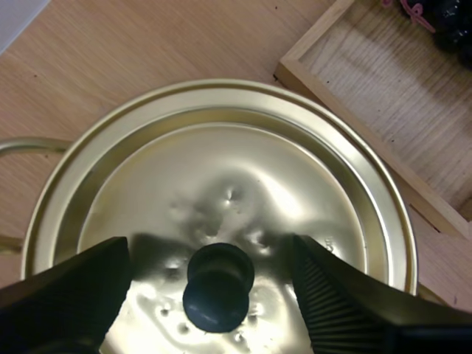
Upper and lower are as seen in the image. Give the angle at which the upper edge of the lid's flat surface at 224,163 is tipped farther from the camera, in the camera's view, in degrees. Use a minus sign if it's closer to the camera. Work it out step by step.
Normal (right, down, forward): x=0.00, y=-0.02, z=-1.00
Result: 4
